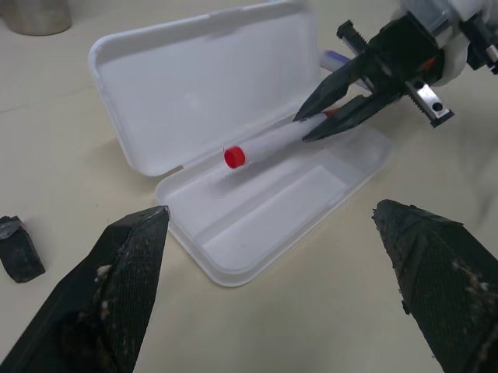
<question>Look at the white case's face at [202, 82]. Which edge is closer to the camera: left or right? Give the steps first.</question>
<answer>Normal (right, down, forward): [0.66, 0.22, -0.72]
Result: the left edge</answer>
